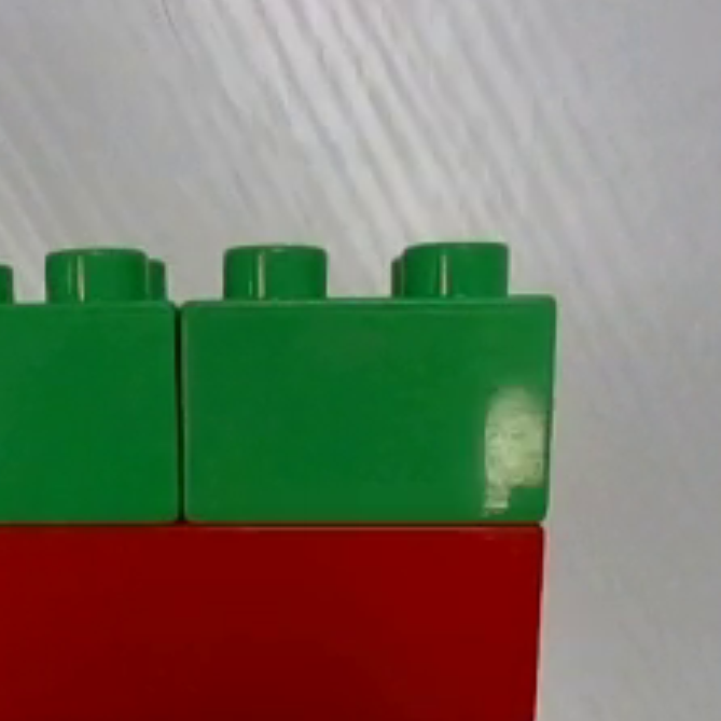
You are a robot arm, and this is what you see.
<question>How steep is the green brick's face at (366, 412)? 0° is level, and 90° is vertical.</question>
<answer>4 degrees</answer>
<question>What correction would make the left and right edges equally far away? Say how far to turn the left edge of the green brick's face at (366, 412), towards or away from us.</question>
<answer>turn it away from us by 3 degrees</answer>
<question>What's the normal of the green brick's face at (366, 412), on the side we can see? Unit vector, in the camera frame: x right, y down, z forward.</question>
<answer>[0.05, -0.03, -1.00]</answer>
